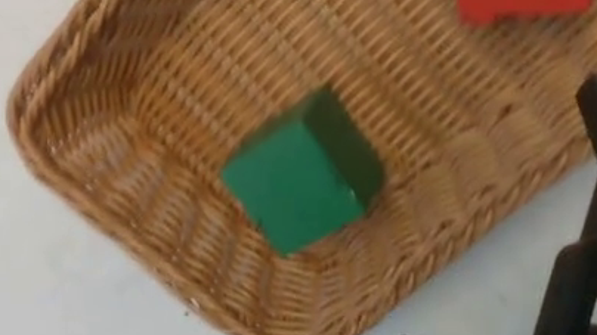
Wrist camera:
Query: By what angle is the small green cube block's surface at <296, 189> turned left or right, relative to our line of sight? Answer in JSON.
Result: {"direction": "left", "degrees": 19}
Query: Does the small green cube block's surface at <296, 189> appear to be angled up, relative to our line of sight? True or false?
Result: False.
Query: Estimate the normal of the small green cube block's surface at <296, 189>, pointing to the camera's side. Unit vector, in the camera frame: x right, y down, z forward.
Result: [-0.30, 0.39, -0.87]
